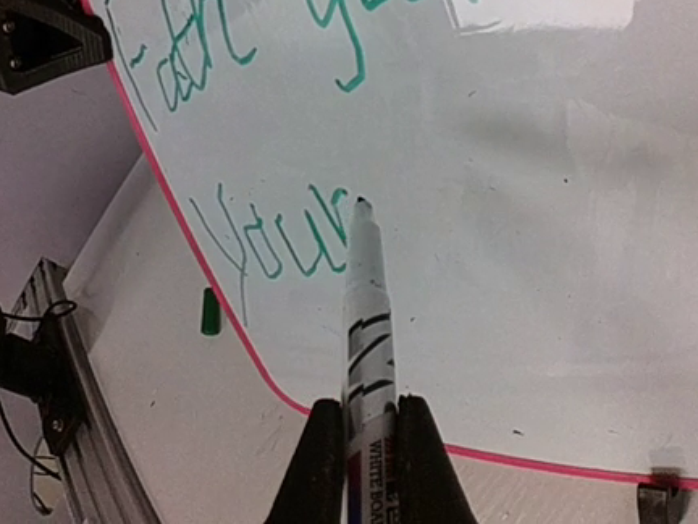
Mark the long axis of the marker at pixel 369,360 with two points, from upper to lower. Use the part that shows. 366,197 and 373,523
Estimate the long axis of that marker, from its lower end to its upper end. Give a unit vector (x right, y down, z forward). [0.02, -0.64, 0.77]
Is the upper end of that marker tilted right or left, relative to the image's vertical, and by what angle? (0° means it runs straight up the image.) 1° left
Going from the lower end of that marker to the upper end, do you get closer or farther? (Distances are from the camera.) farther
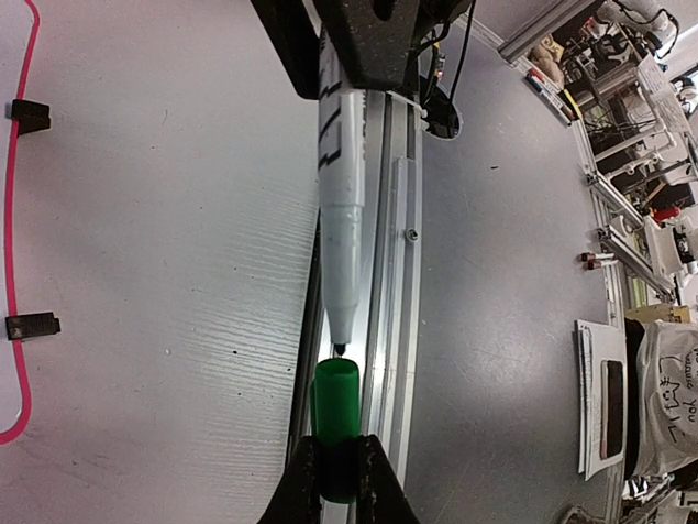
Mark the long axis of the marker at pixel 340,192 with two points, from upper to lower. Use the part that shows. 337,29 and 344,354
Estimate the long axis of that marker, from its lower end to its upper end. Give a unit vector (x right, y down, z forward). [-0.02, -0.99, -0.17]
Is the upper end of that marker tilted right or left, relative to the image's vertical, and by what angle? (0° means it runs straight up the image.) 1° left
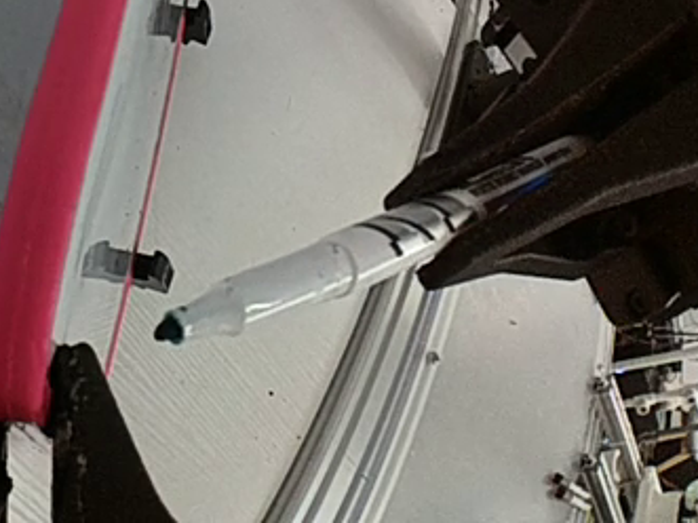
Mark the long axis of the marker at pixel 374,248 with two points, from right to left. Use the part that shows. 585,139 and 154,334
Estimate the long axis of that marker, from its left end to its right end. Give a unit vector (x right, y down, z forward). [0.73, -0.30, 0.62]
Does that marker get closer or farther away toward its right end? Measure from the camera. farther away
